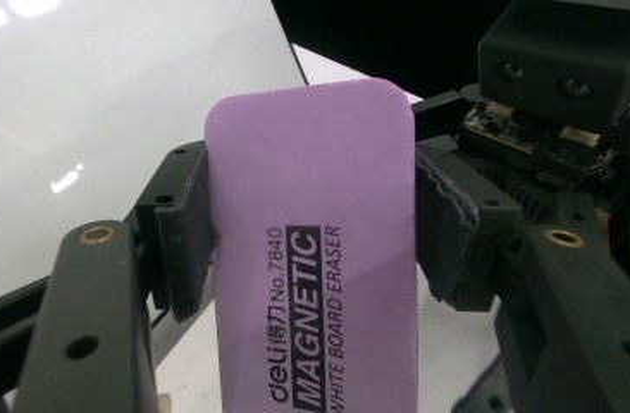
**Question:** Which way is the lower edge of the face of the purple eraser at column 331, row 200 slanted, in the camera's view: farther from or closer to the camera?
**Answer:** Farther from the camera.

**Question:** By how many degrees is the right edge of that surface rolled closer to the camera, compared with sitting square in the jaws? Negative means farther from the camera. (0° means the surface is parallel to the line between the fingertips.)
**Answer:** 15

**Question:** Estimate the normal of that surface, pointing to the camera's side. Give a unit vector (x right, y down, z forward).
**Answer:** x=-0.18, y=0.16, z=-0.97

